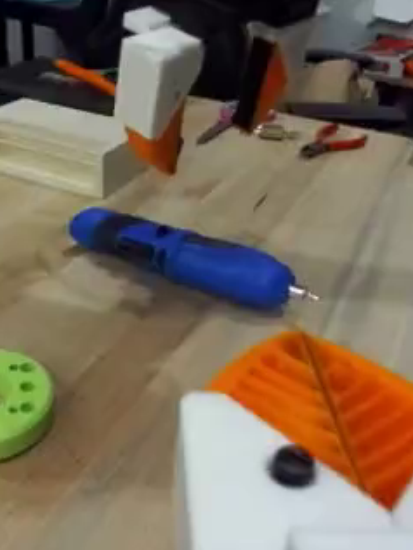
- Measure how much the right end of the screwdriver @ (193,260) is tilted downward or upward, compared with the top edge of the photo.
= 18° downward
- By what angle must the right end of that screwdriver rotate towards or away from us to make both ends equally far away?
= Turn it 25° away from us
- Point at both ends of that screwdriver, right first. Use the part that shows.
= (317,300) and (71,220)
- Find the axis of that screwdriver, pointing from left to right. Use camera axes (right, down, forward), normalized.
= x=0.88, y=0.30, z=-0.38
